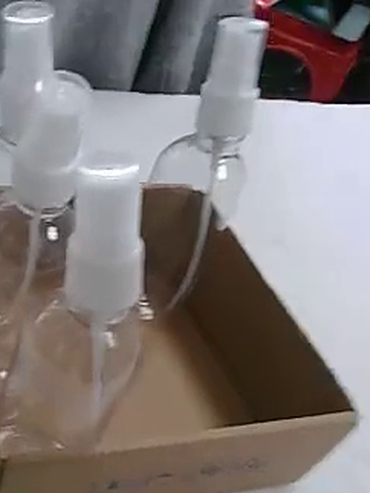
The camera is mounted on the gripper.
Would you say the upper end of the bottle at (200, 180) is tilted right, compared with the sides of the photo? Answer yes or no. yes
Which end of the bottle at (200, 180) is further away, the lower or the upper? the lower end
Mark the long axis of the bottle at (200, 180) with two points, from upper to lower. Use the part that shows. (252, 19) and (154, 320)
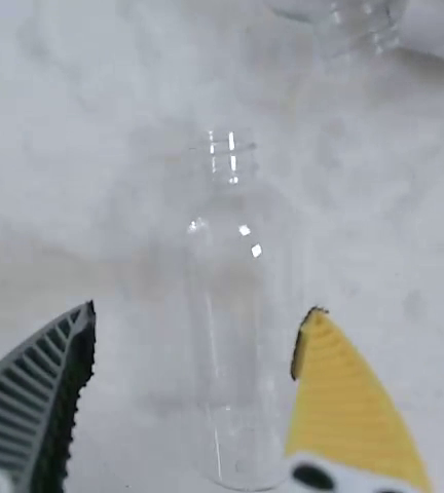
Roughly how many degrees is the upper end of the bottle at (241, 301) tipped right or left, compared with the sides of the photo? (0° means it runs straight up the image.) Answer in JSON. {"direction": "left", "degrees": 1}
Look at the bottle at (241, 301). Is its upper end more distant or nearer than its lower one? nearer
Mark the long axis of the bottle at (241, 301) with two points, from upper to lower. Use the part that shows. (239, 129) and (243, 490)
